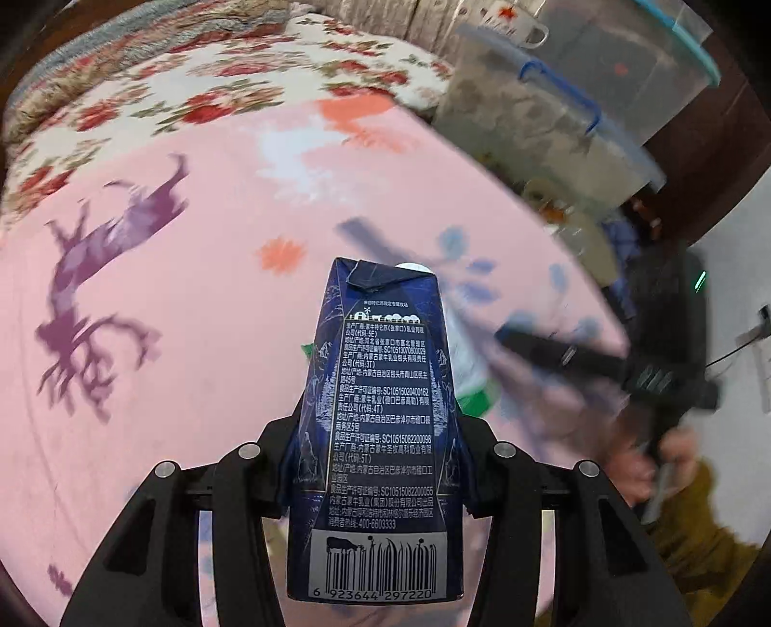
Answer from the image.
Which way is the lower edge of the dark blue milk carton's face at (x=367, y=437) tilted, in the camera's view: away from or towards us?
Towards us
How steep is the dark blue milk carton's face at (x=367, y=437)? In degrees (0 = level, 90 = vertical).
12°
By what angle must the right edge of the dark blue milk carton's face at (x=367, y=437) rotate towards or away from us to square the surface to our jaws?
Turn it 5° towards us
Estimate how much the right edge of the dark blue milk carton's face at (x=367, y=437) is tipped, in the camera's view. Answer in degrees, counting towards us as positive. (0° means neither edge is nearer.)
-4
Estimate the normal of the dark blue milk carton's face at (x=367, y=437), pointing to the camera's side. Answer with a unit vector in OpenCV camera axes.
[0.12, -0.60, -0.79]
